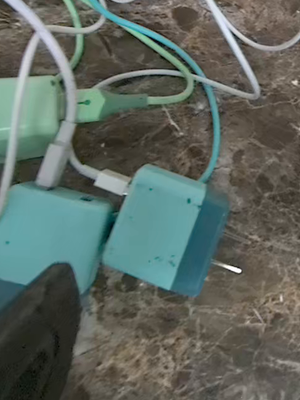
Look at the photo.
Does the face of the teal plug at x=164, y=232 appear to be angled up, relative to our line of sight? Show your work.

Normal (right, down, forward): [-0.15, 0.12, -0.98]
Result: no

